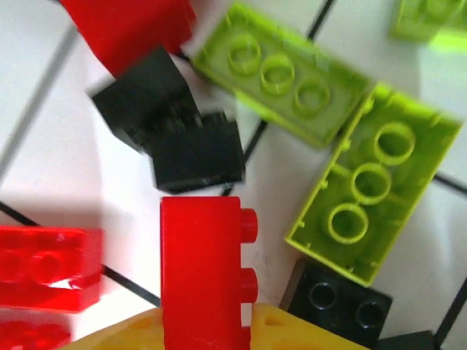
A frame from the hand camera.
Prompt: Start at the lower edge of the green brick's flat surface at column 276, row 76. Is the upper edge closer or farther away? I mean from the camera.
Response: farther away

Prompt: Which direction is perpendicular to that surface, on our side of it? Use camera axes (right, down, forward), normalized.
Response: x=-0.04, y=-0.09, z=-0.99

